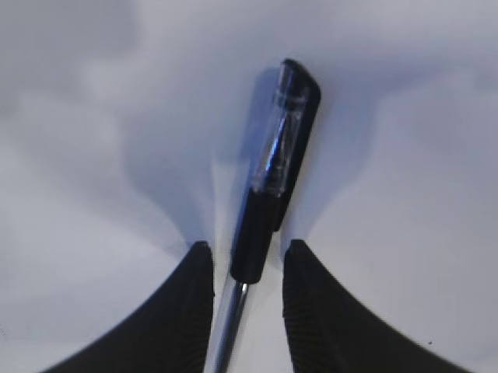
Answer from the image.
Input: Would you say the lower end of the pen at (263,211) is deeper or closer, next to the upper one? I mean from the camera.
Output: deeper
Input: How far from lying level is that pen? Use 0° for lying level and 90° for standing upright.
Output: 3°
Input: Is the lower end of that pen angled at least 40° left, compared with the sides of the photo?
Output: nope
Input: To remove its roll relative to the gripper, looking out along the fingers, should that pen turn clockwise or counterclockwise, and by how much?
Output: turn it 13° counterclockwise
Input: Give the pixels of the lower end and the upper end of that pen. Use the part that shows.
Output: (216,372) and (306,63)
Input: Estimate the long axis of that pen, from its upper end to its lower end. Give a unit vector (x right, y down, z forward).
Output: (-0.24, 0.88, 0.41)
